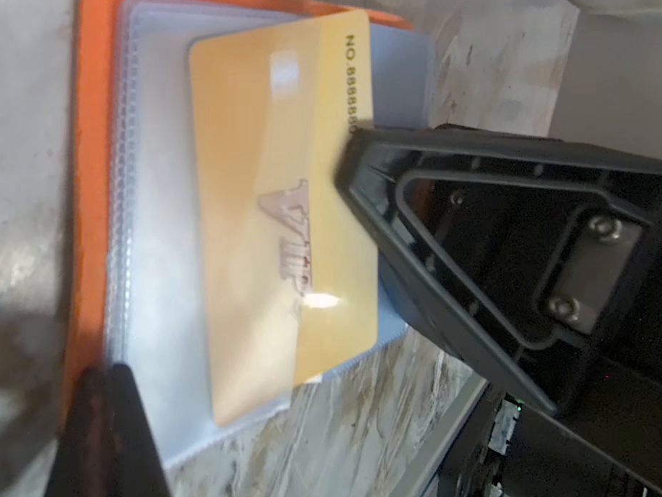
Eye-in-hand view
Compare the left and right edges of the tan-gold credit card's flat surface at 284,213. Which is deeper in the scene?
Right
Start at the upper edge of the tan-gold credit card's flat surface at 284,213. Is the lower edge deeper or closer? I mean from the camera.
Deeper
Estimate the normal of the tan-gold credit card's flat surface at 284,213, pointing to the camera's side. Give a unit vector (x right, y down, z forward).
[0.79, 0.27, -0.55]
